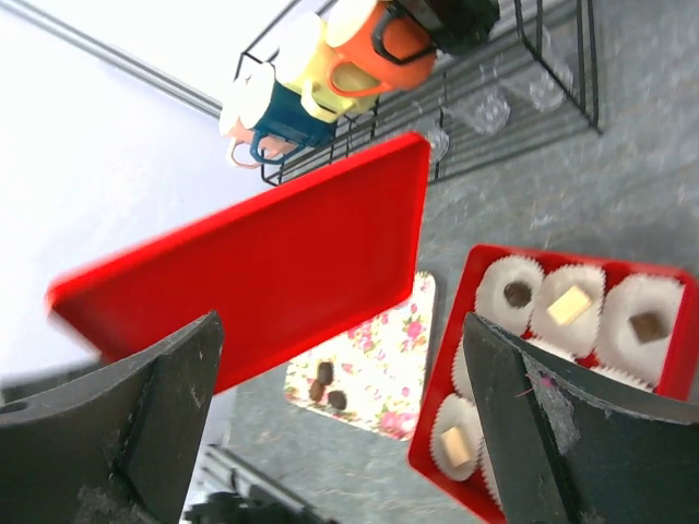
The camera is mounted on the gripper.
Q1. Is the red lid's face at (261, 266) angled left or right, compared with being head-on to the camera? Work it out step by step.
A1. Normal (right, down, forward): x=0.49, y=0.65, z=-0.58
Result: Right

